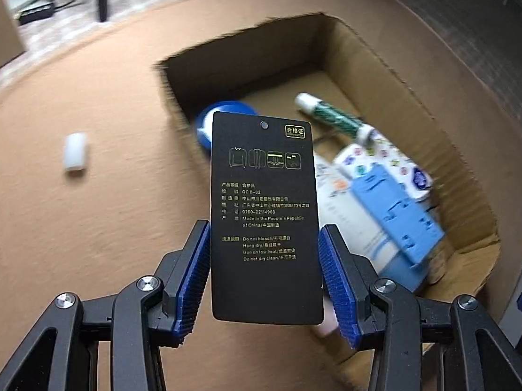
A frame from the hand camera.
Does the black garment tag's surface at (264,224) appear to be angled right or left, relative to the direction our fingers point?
Right
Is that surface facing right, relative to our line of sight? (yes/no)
Yes
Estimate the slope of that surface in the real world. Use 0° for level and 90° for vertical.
8°
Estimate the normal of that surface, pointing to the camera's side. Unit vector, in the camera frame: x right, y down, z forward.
[0.19, -0.18, -0.97]
